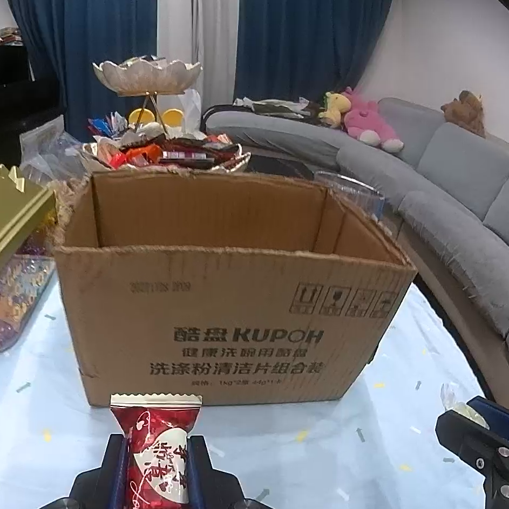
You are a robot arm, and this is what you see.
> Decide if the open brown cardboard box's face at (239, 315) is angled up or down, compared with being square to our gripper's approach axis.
down
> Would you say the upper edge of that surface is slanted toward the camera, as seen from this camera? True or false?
true
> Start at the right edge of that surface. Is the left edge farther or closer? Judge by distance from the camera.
closer
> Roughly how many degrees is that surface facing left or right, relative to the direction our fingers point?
0°
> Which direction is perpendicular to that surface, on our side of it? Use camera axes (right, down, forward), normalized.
[0.23, 0.53, -0.82]
